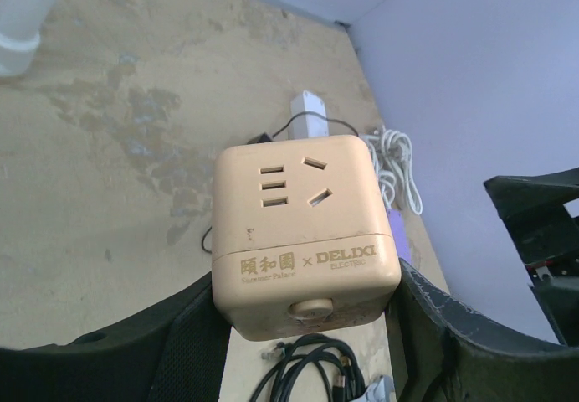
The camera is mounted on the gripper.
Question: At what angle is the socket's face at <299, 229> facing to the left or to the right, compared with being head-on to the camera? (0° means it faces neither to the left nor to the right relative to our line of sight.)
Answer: to the left by 3 degrees

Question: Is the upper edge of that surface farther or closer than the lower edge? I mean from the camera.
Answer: farther

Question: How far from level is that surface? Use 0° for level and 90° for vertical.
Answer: 47 degrees

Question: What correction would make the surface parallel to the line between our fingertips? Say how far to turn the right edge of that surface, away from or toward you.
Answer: turn it toward me by 2 degrees

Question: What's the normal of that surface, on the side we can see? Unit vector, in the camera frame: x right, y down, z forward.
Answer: x=-0.07, y=-0.50, z=-0.86

